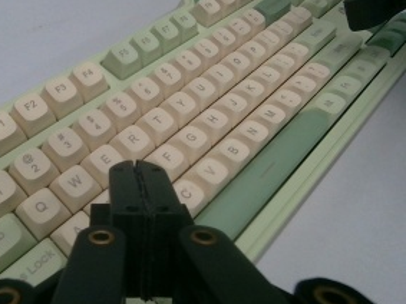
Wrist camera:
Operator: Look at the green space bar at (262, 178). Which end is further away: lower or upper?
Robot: upper
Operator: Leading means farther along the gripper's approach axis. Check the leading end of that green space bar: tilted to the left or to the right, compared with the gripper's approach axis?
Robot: right
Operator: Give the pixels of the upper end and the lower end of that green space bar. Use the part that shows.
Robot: (321, 111) and (211, 236)
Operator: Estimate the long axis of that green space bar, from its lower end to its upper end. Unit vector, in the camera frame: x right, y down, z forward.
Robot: [0.56, -0.54, 0.63]
